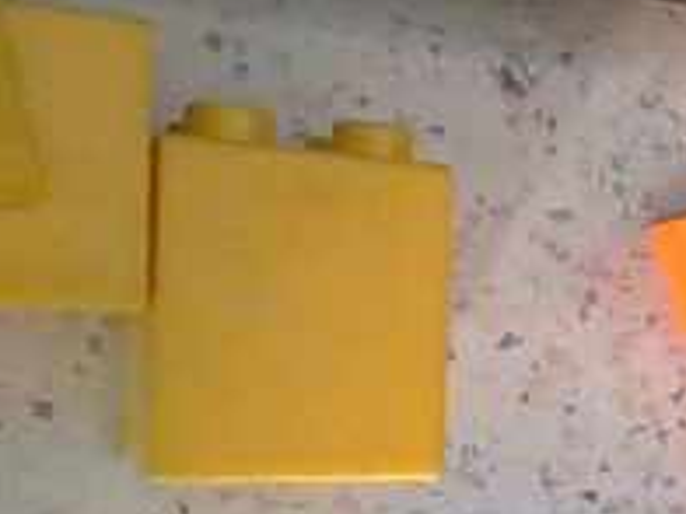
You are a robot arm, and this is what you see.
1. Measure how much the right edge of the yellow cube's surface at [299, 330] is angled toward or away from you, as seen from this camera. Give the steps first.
Normal (right, down, forward): (0.20, -0.03, -0.98)
Result: 10° away.
